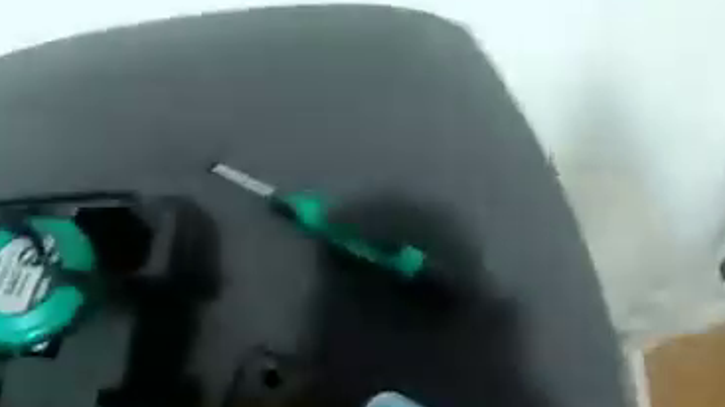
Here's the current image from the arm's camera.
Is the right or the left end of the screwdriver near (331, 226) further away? Left.
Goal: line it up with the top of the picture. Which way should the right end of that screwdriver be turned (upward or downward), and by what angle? Turn it 28° up.
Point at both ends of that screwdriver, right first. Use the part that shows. (447, 289) and (212, 166)
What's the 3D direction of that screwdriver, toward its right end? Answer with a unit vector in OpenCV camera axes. x=0.86, y=0.41, z=-0.32
